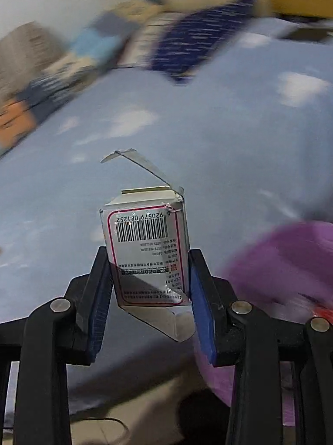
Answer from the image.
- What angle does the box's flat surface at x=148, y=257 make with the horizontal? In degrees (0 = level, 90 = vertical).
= 53°
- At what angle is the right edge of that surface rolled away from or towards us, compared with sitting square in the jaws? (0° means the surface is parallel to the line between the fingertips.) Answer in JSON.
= {"direction": "towards", "degrees": 7}
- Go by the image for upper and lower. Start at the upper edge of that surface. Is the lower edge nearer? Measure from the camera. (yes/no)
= no
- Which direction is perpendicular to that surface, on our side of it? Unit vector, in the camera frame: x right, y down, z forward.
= x=-0.05, y=0.23, z=-0.97
